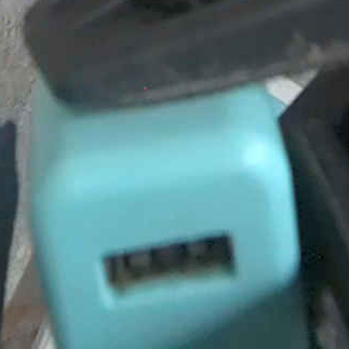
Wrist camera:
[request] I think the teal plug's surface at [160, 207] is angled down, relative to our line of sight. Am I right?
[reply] Yes
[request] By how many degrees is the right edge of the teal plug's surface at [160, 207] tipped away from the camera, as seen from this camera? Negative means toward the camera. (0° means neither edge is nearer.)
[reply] 5
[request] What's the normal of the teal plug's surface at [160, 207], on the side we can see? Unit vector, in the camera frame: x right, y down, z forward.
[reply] x=0.08, y=0.65, z=-0.76
